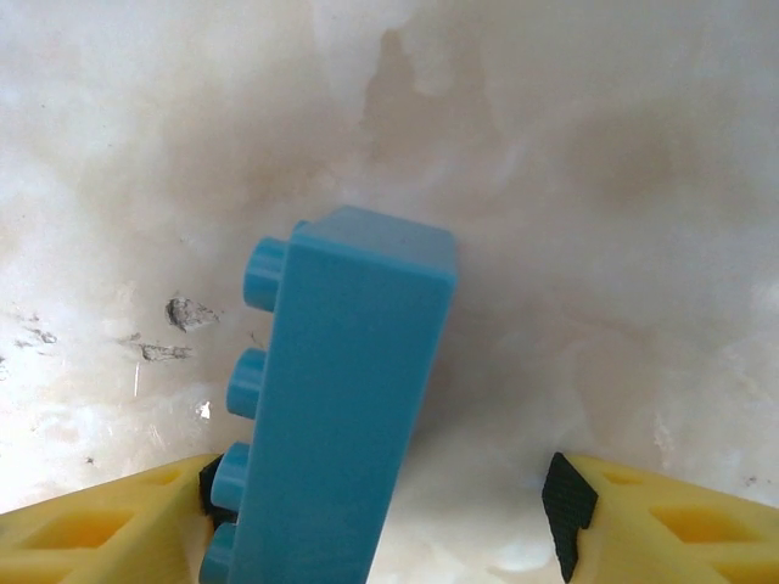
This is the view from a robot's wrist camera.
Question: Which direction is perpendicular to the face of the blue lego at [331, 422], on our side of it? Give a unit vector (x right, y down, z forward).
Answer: (-0.11, 0.31, -0.94)

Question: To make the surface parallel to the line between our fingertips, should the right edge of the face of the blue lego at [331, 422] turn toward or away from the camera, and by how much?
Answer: Turn it 6 degrees away from the camera.

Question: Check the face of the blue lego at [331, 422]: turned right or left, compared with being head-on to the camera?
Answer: Left.

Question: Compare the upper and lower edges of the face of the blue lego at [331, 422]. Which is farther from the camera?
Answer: Lower.

